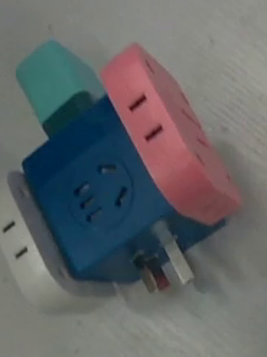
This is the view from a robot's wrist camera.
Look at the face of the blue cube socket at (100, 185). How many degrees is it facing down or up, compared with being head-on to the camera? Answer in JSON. {"direction": "up", "degrees": 11}
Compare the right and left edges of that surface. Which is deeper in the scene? The left edge.
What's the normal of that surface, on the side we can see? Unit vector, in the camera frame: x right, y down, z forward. (-0.43, -0.18, -0.88)
